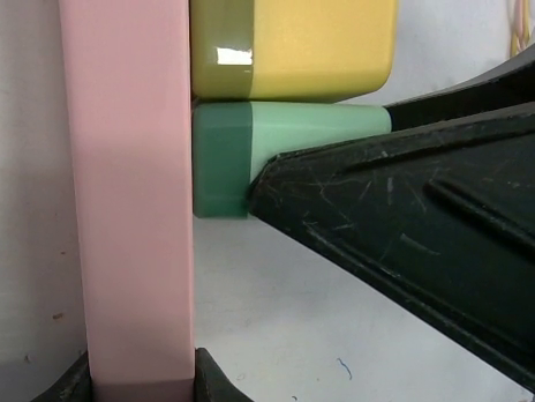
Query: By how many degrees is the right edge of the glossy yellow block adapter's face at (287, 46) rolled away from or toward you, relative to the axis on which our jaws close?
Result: Away by 3 degrees.
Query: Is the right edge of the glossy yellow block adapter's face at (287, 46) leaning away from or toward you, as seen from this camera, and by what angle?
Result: Away by 17 degrees.
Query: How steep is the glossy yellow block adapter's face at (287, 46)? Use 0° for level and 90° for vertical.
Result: 33 degrees.
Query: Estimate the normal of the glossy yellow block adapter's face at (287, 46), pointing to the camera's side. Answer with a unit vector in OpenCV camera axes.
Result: (0.27, 0.17, -0.95)
